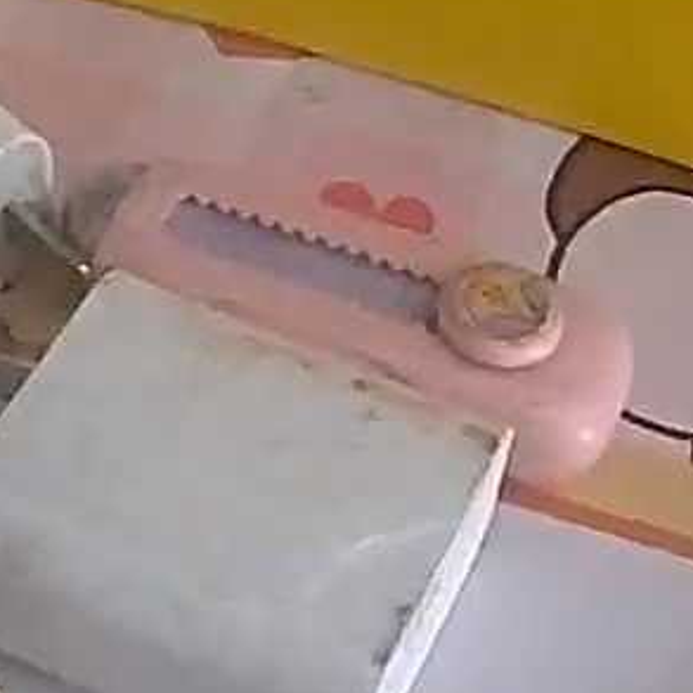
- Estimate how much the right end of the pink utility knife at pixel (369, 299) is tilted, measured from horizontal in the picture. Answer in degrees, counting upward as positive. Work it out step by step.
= Ends: right (627, 404); left (109, 199)
Result: -22
